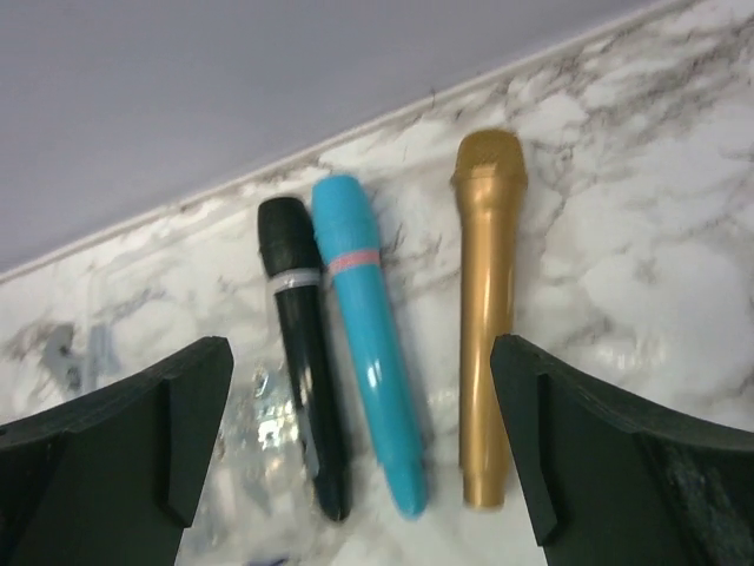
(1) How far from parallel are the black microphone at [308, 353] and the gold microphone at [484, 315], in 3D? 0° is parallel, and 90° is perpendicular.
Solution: 15 degrees.
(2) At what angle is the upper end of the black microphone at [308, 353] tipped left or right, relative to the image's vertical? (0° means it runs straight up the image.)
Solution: 9 degrees left.
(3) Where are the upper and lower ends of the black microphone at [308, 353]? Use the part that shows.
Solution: [283, 196] and [336, 522]
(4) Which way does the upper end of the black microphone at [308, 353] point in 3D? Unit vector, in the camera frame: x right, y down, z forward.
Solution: x=-0.19, y=-0.96, z=0.19
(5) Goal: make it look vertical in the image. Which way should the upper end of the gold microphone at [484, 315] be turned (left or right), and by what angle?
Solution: Turn it 2 degrees left.
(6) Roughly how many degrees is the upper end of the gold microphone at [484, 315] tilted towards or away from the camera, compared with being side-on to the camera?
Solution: 1 degree away.
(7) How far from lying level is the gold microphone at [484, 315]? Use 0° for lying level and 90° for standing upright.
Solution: 4 degrees.
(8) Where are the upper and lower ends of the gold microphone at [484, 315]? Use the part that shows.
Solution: [490, 130] and [476, 507]
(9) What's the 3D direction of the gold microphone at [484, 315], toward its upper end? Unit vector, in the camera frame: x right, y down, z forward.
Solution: x=0.05, y=-1.00, z=0.07
